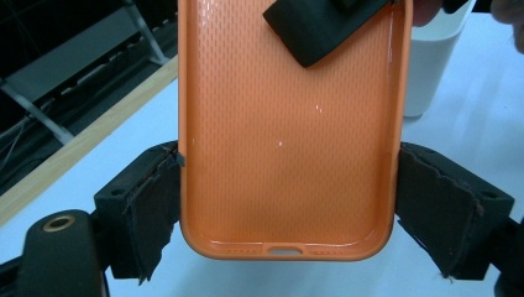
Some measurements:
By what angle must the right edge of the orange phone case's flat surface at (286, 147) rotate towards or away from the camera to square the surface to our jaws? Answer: Turn it away from the camera by 1 deg
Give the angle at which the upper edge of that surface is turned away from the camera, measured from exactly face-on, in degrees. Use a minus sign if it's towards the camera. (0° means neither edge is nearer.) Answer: -6
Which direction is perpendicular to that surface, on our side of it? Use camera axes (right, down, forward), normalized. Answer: x=-0.02, y=0.10, z=-0.99
